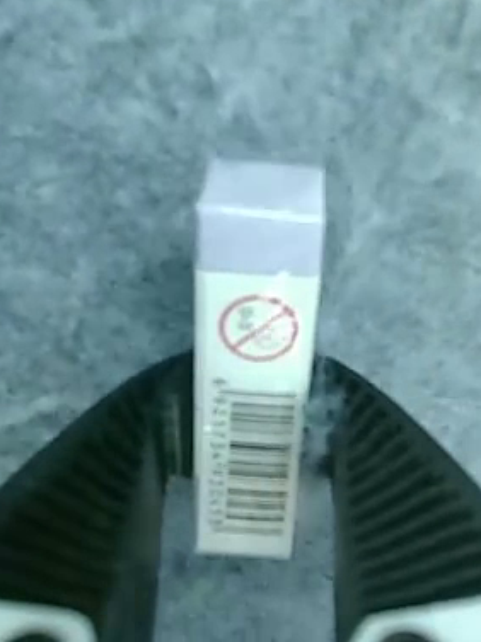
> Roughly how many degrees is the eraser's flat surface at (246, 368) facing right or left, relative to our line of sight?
left by 6 degrees
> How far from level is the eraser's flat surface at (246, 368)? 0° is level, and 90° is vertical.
4 degrees
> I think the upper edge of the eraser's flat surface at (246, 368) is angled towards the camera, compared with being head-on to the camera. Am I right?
yes
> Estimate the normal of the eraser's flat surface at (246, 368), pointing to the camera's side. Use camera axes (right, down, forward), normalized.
[-0.09, 0.59, -0.80]
